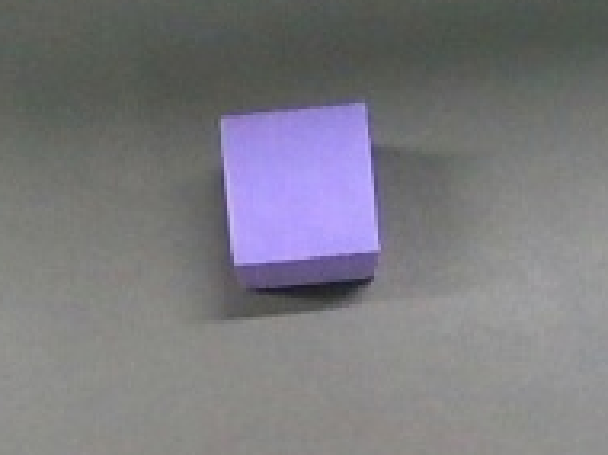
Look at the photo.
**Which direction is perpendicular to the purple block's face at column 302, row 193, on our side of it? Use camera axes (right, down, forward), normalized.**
[-0.02, -0.21, -0.98]

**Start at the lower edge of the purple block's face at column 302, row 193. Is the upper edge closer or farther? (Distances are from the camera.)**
farther

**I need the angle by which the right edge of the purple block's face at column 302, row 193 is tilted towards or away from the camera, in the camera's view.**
towards the camera by 1°

